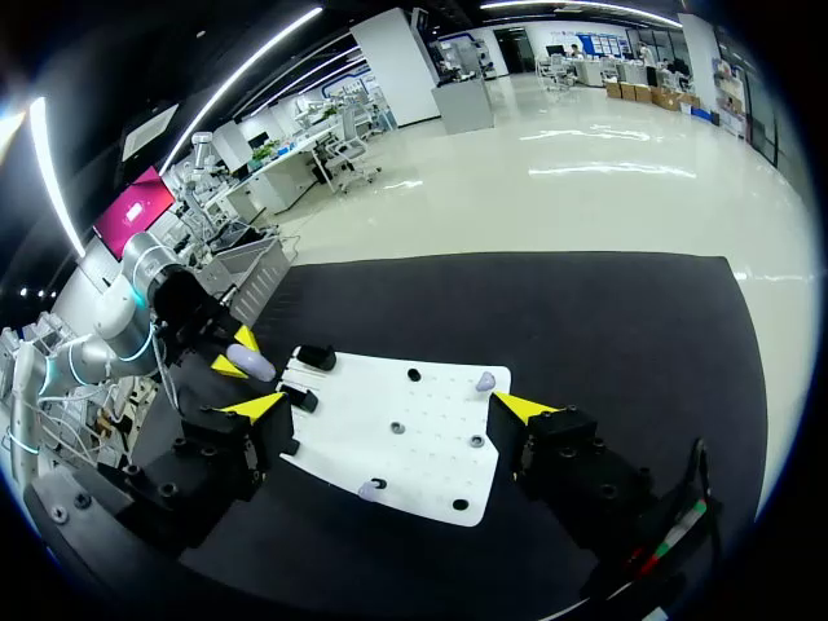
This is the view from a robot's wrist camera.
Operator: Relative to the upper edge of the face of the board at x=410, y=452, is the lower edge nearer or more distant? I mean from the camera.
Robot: Nearer.
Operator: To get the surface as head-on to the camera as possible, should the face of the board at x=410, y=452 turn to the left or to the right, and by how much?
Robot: Turn it right by 19 degrees.
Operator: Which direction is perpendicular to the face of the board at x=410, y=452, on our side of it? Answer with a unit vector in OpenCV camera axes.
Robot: (-0.33, -0.61, -0.72)
